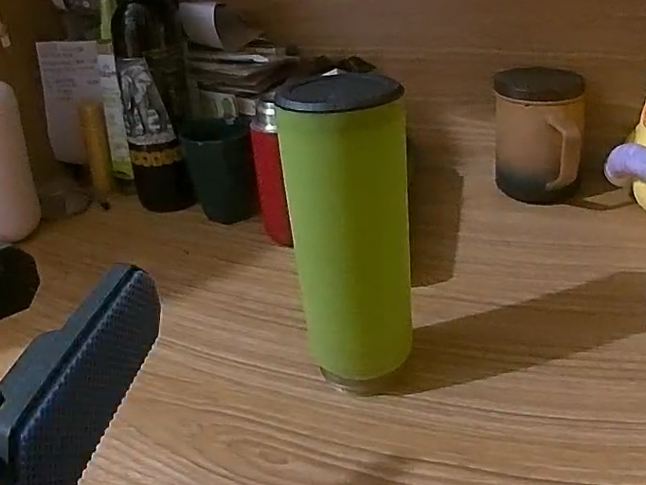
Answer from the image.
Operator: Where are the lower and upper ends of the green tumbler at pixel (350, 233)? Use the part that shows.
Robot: (362, 393) and (342, 73)
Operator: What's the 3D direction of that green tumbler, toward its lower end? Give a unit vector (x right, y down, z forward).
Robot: (0.07, 0.86, 0.50)
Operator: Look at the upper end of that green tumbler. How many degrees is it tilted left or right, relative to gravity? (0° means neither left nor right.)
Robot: Right by 1°
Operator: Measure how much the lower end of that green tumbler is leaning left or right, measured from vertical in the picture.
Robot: Right by 4°
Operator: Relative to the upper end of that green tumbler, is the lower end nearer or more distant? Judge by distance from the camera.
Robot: More distant
